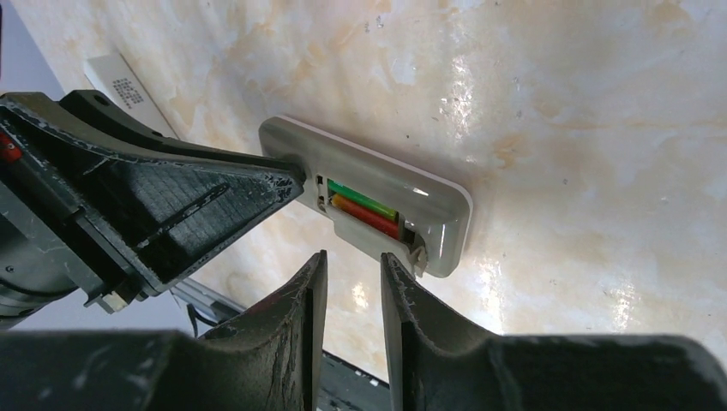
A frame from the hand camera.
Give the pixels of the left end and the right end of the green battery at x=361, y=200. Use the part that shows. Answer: x=326, y=182 and x=396, y=217
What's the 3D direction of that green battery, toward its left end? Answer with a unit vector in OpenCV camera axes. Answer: [-0.79, -0.39, 0.47]
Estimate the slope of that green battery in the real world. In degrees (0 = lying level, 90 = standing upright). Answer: 0 deg
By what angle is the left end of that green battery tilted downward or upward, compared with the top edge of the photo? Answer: Upward by 26 deg
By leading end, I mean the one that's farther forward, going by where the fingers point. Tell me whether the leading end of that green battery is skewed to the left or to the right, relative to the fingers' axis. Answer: To the left
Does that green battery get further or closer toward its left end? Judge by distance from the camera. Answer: Further
